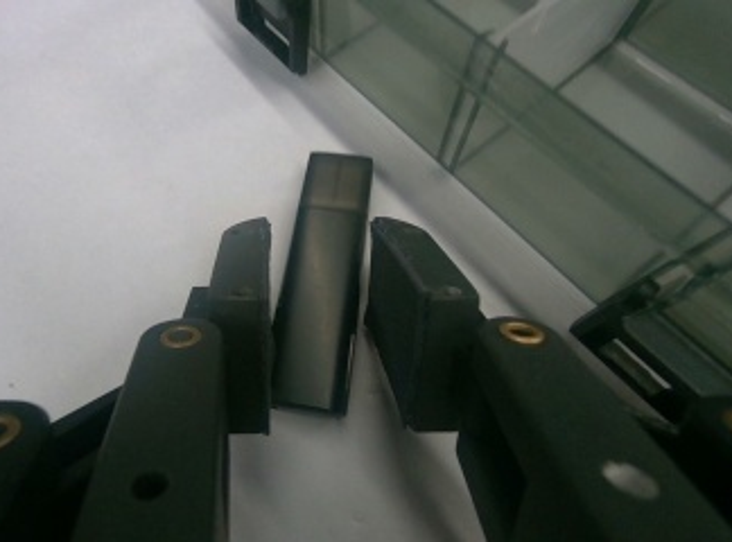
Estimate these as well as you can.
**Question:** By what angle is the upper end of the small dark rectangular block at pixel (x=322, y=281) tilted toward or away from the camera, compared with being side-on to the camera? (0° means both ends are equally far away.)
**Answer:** 22° away.

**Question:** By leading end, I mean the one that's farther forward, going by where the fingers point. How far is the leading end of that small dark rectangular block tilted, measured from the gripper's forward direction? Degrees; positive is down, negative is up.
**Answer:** -50

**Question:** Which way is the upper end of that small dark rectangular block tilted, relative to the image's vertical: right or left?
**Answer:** Right.

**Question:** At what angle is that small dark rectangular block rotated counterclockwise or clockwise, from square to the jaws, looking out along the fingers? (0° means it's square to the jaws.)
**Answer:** 12° clockwise.

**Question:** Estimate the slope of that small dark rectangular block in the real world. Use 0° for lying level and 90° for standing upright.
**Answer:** 2°.

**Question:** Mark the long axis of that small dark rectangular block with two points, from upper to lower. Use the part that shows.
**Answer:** (x=341, y=153) and (x=304, y=410)

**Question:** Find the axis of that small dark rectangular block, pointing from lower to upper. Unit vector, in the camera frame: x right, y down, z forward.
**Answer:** x=0.10, y=-0.92, z=0.39

